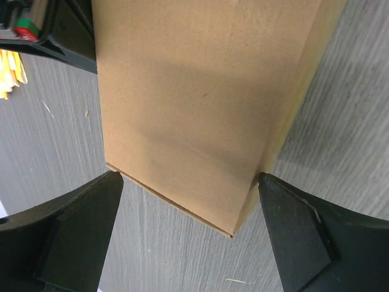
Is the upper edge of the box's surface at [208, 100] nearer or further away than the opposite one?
nearer
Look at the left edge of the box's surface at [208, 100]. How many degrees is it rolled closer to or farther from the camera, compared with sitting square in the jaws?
30 deg farther
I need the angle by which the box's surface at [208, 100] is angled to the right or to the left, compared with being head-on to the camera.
28 deg left
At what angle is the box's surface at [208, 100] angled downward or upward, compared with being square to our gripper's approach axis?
20 deg up
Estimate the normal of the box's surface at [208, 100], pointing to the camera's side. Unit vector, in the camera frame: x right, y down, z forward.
x=-0.49, y=0.43, z=-0.76
